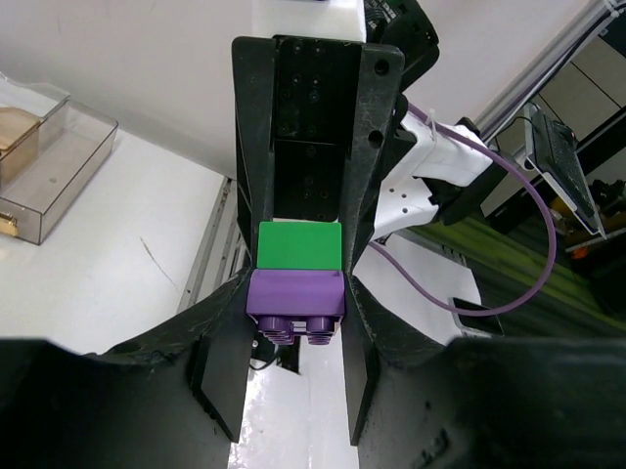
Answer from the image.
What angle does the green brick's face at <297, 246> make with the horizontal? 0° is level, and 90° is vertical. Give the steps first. Normal (right, down, forward): [0.03, -0.33, -0.94]
Up: [0.49, -0.61, -0.62]
Result: 36 degrees
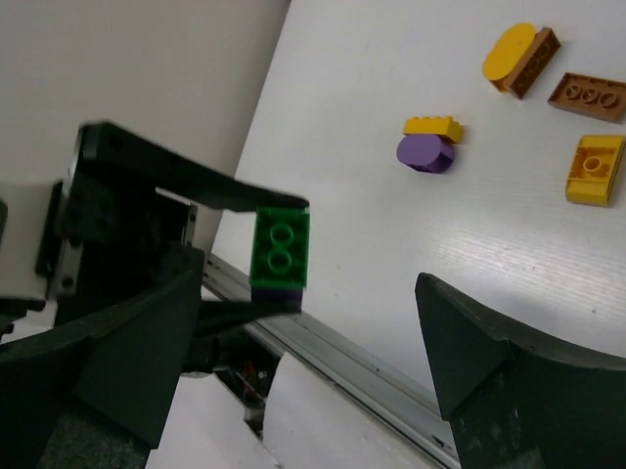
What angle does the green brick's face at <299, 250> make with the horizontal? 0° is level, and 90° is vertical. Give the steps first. Normal (right, down, forward): [0.09, -0.38, -0.92]
Up: [-0.73, -0.22, -0.64]
Result: 53 degrees
